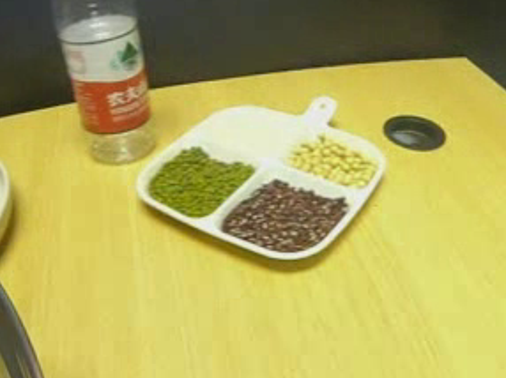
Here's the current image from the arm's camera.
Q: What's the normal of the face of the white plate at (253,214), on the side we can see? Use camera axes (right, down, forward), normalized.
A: (-0.08, -0.74, -0.66)
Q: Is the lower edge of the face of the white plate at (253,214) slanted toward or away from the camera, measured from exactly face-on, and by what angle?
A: toward the camera by 45°
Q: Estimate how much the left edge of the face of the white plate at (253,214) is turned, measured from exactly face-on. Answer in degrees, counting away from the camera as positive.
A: 6
